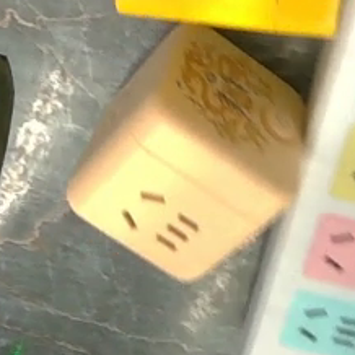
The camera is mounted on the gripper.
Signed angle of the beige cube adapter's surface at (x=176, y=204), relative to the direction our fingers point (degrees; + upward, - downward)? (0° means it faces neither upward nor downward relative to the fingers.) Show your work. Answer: Normal (right, down, forward): x=-0.21, y=0.67, z=-0.72
Fingers: x=0.02, y=-0.91, z=0.40
Result: 24
